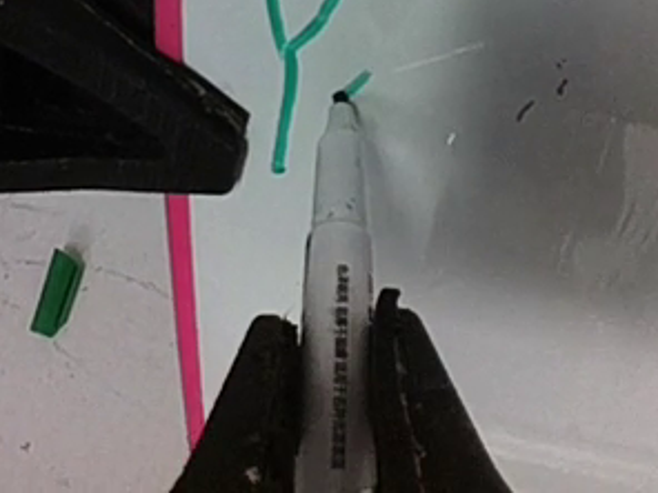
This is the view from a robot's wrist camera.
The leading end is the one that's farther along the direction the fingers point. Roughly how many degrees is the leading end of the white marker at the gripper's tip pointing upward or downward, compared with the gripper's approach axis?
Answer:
Down by 2 degrees
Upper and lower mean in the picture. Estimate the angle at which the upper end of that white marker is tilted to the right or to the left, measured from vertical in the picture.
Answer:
Right by 2 degrees
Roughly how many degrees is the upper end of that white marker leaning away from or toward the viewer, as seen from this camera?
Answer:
Away by 44 degrees
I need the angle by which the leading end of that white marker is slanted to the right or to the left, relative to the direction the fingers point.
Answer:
Right by 2 degrees
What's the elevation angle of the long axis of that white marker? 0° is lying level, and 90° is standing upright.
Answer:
27 degrees
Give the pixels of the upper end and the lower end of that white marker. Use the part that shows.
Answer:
(x=342, y=94) and (x=331, y=492)
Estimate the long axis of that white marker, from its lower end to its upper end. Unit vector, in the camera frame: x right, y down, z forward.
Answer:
x=0.03, y=-0.72, z=0.69
